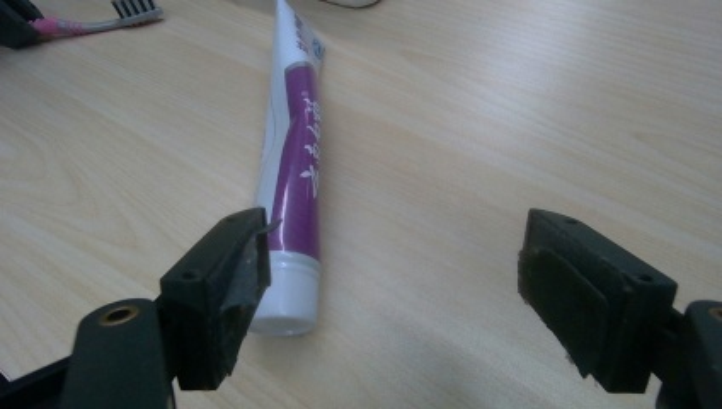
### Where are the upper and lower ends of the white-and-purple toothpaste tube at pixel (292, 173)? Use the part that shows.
(296, 2) and (289, 334)

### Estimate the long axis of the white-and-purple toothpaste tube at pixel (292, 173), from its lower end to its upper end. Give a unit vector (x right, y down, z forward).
[-0.08, -0.84, 0.53]

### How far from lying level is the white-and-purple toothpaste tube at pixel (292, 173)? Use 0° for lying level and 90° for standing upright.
2 deg

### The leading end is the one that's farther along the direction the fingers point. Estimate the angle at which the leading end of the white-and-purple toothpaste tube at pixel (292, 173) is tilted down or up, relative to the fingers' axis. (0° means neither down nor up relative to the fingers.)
up by 40 deg

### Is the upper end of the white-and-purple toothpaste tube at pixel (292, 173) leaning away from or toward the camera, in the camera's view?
away from the camera

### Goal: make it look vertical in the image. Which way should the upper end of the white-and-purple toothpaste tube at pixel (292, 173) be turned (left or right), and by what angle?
turn it left by 1 deg

